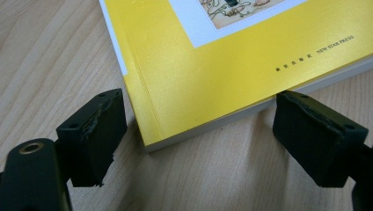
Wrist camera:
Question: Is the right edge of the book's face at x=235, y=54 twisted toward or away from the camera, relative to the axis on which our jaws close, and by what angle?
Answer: Toward by 6 degrees

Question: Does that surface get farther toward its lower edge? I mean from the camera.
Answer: No

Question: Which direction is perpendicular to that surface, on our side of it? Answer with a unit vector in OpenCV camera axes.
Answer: (-0.10, -0.36, -0.93)

